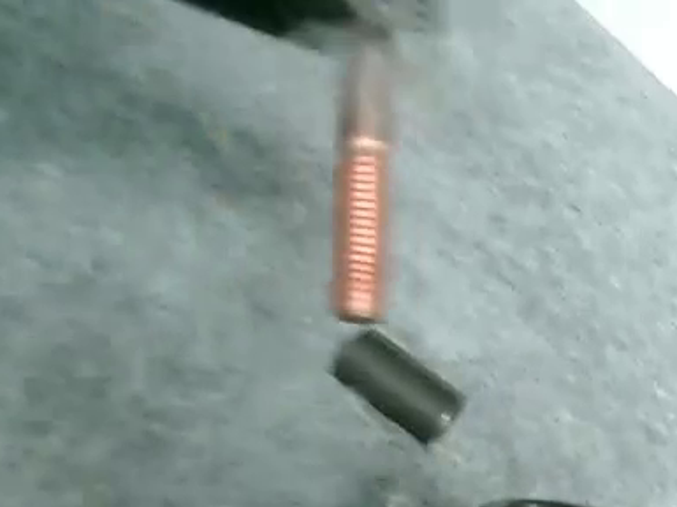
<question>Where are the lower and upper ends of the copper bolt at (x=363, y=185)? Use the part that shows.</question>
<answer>(x=358, y=322) and (x=368, y=35)</answer>
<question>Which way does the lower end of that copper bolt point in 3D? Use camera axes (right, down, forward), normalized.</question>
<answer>[-0.07, 0.96, -0.29]</answer>
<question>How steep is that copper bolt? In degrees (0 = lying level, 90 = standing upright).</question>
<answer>31°</answer>
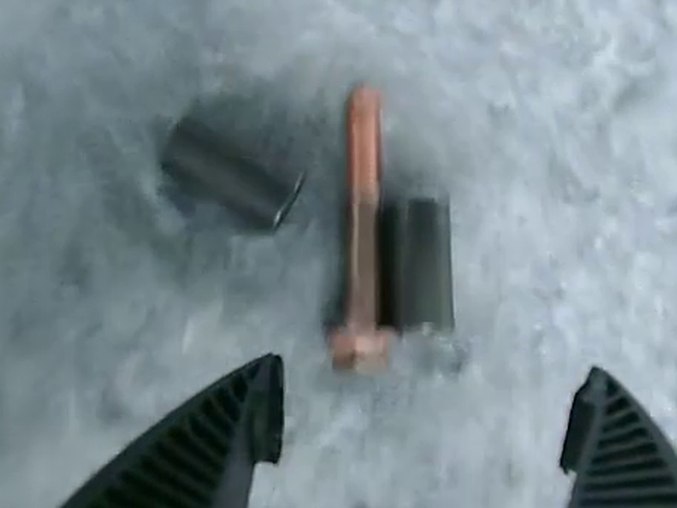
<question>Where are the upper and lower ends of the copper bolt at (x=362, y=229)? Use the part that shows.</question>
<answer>(x=364, y=86) and (x=360, y=370)</answer>
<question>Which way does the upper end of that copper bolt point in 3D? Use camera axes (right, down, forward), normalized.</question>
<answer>[0.02, -0.97, 0.26]</answer>
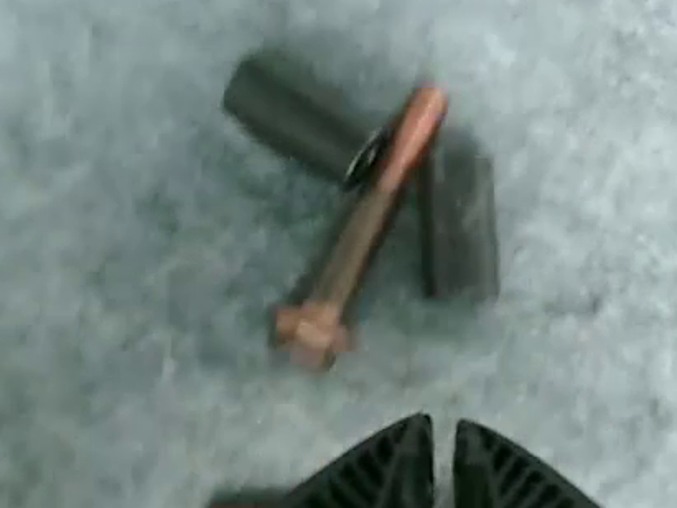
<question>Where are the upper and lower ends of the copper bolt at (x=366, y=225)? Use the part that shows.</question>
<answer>(x=438, y=89) and (x=295, y=360)</answer>
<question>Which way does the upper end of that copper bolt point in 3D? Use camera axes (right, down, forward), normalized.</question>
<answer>[0.45, -0.86, 0.23]</answer>
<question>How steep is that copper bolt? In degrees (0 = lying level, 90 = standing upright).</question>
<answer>3°</answer>
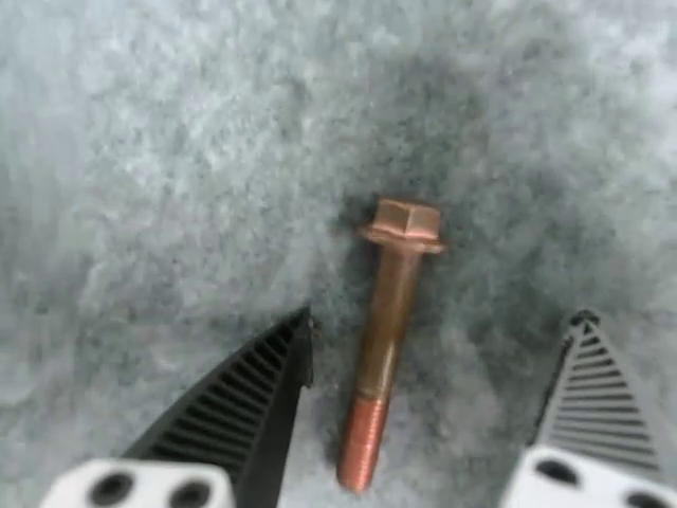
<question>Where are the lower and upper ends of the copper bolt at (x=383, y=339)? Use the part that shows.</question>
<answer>(x=351, y=490) and (x=412, y=202)</answer>
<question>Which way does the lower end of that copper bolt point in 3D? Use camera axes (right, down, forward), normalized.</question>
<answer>[-0.18, 0.96, 0.21]</answer>
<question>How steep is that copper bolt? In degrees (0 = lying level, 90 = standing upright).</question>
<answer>2°</answer>
